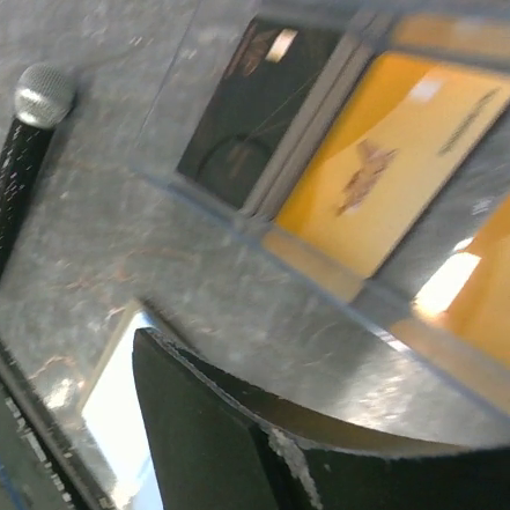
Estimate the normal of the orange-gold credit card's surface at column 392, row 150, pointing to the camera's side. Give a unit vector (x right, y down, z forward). x=-0.57, y=-0.14, z=-0.81
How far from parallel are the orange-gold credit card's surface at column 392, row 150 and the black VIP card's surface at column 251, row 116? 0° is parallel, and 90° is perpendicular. 3 degrees
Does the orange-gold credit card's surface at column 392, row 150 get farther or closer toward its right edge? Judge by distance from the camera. closer
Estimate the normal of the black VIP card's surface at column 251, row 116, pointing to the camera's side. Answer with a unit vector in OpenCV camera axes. x=-0.60, y=-0.17, z=-0.78
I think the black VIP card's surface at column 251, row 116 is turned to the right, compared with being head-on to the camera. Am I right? no
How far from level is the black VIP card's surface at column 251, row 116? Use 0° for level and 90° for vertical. 3 degrees
